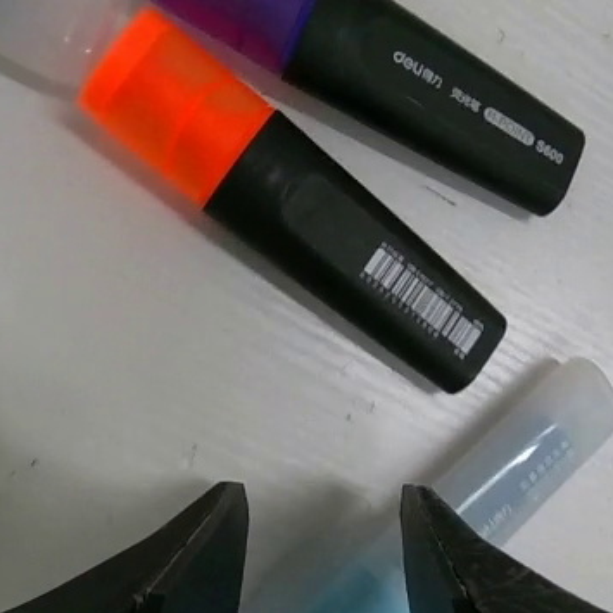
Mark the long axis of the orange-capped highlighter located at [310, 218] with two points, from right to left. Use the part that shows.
[486, 363] and [106, 52]
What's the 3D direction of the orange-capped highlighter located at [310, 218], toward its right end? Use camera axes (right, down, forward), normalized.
(0.79, 0.60, 0.15)
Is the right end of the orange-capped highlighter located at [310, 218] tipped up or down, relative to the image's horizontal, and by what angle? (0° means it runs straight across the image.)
down by 39 degrees
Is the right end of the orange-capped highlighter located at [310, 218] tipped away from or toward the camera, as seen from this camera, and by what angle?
away by 5 degrees
